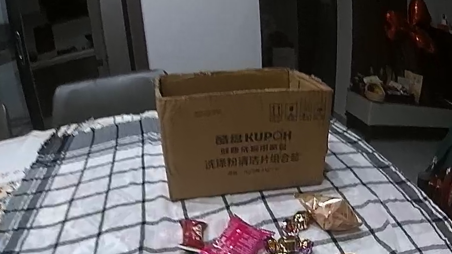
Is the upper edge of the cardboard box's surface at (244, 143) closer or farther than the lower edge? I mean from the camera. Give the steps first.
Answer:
Normal (right, down, forward): (0.19, 0.38, -0.91)
Result: Closer
